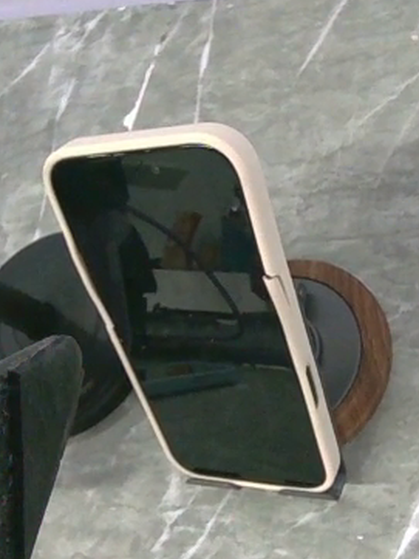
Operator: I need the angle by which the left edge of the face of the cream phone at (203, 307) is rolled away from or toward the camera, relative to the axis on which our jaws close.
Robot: away by 17 degrees
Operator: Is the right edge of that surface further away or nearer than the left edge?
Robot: nearer
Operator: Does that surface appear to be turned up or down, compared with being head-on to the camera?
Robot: down
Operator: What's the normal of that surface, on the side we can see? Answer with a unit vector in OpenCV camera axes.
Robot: x=-0.40, y=0.55, z=-0.73
